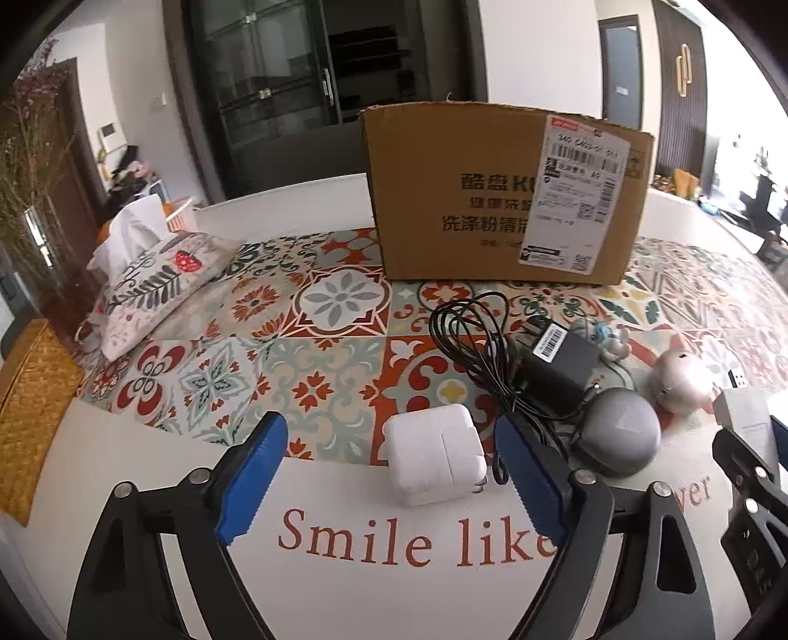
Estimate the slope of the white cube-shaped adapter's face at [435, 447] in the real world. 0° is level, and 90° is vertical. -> 0 degrees
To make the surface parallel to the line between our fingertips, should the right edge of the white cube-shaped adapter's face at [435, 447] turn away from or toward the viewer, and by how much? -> turn it away from the viewer by 7 degrees
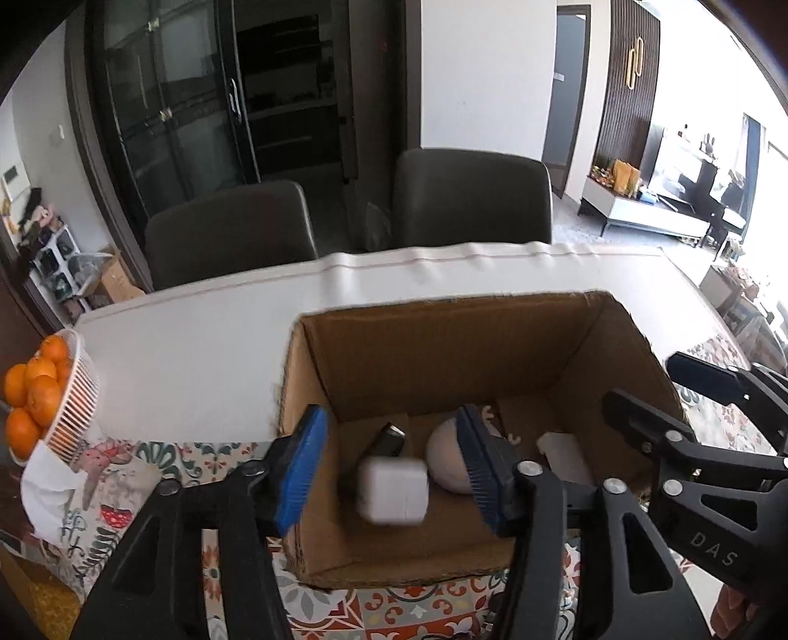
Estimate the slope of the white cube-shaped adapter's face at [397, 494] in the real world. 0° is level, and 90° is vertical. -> 12 degrees
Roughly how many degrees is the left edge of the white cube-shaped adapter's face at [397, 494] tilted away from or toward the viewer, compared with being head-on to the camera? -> toward by 5 degrees
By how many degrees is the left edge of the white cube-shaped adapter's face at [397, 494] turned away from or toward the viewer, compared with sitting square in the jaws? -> toward by 3 degrees
